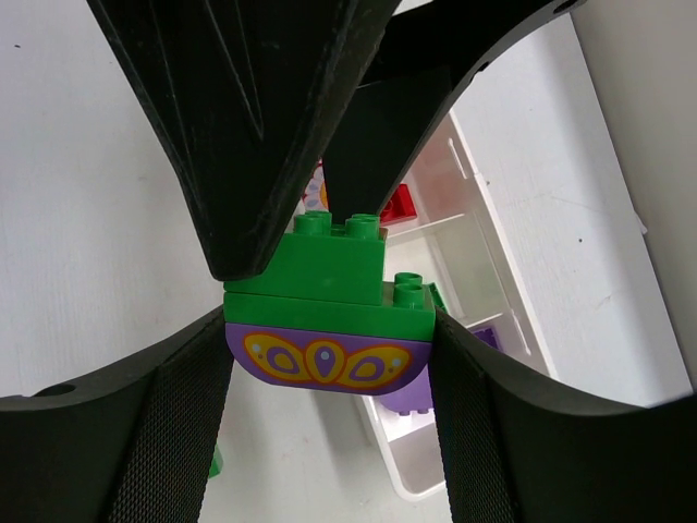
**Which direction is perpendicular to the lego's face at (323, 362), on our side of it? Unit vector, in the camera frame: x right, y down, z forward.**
(-0.11, 0.31, -0.95)

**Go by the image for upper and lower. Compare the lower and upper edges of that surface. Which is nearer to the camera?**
the upper edge

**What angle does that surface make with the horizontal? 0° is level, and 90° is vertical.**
34 degrees

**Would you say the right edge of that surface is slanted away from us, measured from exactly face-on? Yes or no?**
no

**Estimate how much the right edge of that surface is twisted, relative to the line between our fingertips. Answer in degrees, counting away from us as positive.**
-6

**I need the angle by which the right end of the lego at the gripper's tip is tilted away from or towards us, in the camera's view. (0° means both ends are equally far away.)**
towards us by 6 degrees

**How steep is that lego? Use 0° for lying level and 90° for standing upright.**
14 degrees

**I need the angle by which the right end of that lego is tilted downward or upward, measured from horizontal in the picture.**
downward by 8 degrees

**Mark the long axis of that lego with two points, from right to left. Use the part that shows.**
(428, 375) and (222, 347)

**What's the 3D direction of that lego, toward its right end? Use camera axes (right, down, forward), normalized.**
(0.99, 0.12, -0.08)

